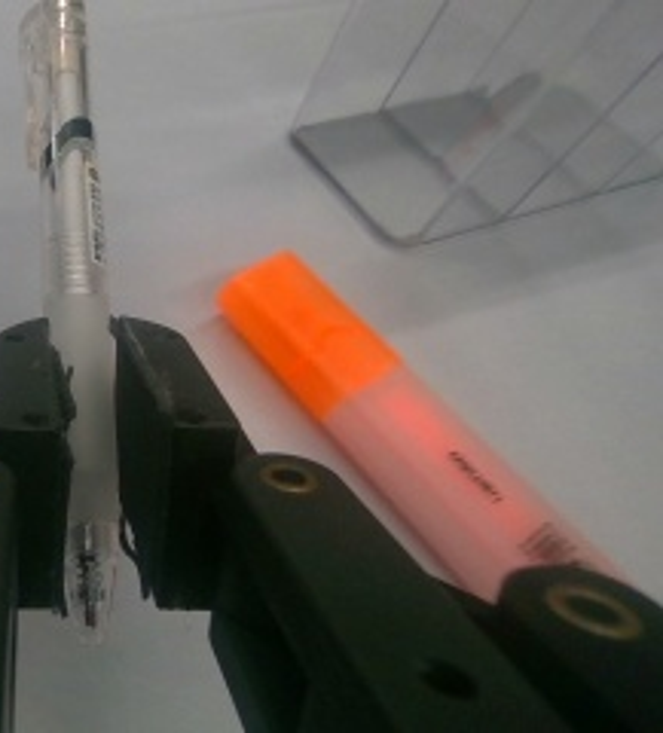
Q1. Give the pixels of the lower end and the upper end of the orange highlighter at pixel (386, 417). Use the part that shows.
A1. (567, 604) and (243, 269)

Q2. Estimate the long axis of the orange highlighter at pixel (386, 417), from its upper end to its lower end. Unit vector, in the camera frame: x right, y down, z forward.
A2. [0.65, 0.74, -0.16]

